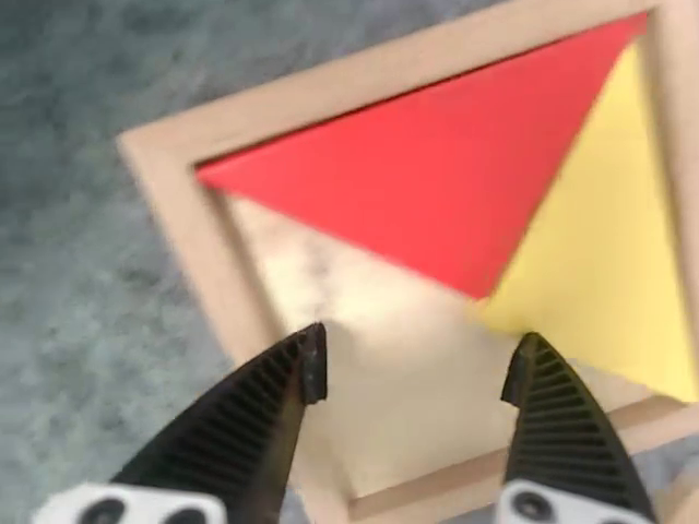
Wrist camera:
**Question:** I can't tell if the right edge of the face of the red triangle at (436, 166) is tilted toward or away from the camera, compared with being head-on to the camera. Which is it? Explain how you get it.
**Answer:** Normal (right, down, forward): x=0.11, y=0.33, z=-0.94
Result: Away.

